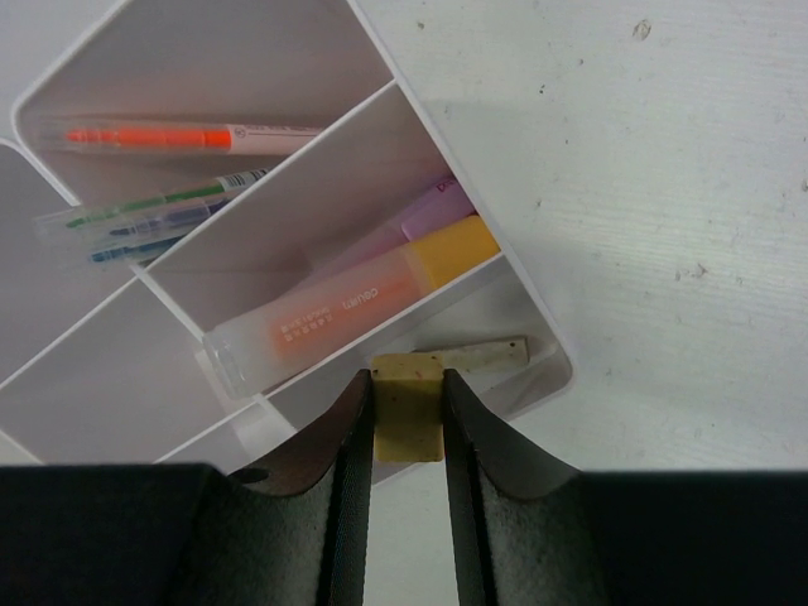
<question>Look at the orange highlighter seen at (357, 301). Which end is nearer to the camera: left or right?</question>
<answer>left</answer>
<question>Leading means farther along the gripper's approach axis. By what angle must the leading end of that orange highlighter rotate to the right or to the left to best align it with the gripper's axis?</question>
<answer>turn it left by 49 degrees</answer>
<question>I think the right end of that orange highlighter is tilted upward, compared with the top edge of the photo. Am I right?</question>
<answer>yes</answer>
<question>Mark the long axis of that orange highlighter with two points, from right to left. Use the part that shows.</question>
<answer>(491, 233) and (216, 372)</answer>
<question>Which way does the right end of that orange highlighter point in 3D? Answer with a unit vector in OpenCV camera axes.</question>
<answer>(0.76, -0.41, 0.50)</answer>
